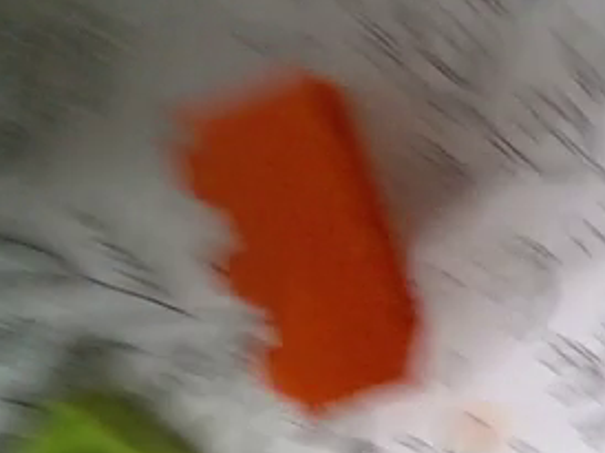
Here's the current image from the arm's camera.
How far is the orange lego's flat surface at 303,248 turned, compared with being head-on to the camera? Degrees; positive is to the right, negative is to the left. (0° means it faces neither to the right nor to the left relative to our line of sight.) -11
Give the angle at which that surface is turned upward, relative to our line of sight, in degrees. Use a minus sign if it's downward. -10
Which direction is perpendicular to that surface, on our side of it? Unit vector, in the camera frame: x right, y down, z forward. [-0.19, 0.14, -0.97]
